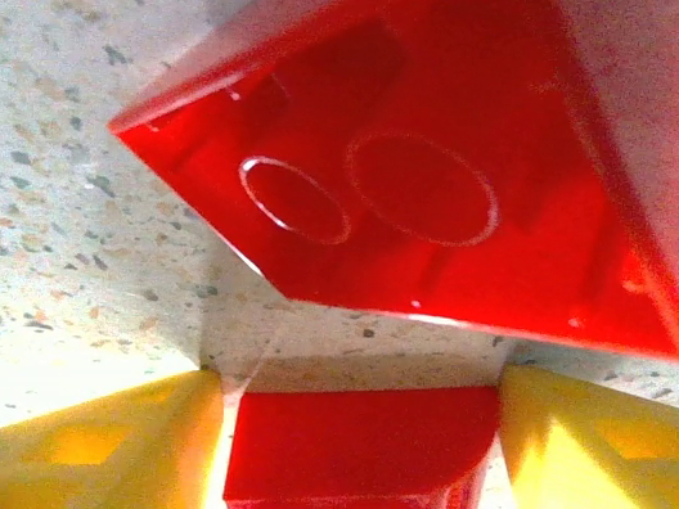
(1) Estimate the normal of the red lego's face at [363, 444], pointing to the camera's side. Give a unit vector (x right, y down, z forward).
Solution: x=-0.03, y=-0.77, z=-0.64
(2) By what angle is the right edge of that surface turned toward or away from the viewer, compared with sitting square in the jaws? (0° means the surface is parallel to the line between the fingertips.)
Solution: 0°
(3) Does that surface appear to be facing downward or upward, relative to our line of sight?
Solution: up
